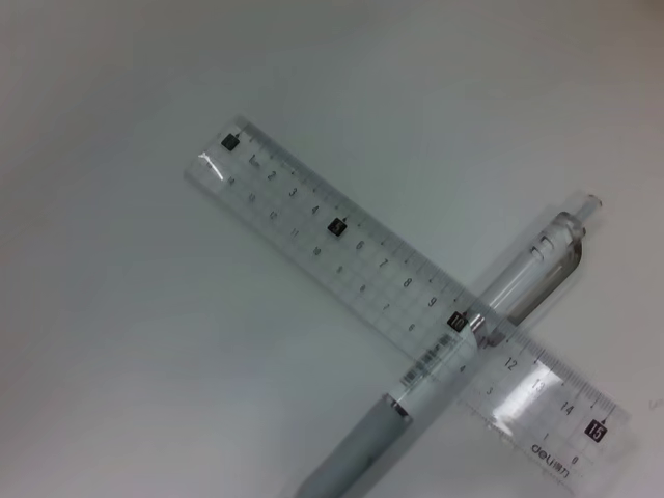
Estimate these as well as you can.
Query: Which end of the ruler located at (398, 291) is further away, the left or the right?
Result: The left end.
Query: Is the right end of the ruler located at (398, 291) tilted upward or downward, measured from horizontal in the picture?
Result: Downward.
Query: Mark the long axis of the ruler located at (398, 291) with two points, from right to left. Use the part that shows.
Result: (609, 460) and (209, 140)
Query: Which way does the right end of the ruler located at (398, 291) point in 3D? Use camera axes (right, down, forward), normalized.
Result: [0.75, 0.60, -0.27]
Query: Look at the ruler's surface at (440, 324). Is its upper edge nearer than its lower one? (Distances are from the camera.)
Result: No.
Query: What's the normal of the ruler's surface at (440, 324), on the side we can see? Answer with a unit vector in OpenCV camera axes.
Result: [-0.10, -0.30, -0.95]
